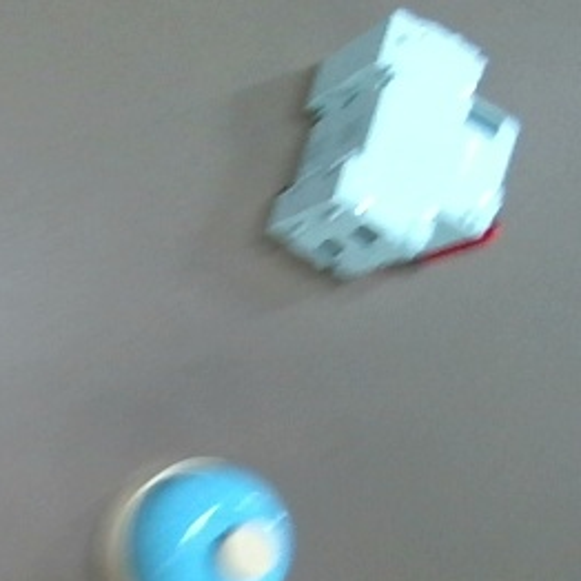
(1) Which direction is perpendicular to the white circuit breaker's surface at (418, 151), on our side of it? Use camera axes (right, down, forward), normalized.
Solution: [0.63, -0.21, -0.75]
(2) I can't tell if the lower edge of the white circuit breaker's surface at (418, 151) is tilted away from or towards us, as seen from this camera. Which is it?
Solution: towards us
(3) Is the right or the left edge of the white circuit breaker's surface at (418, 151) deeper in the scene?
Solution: the right edge
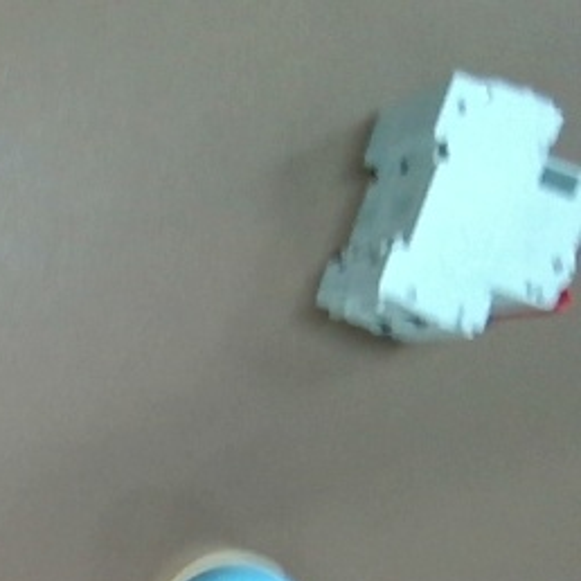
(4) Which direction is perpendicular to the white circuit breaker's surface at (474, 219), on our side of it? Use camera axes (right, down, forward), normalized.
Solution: [0.53, -0.08, -0.84]
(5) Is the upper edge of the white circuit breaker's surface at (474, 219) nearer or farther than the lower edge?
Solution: farther
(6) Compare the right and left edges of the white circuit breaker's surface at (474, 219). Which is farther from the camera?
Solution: the right edge
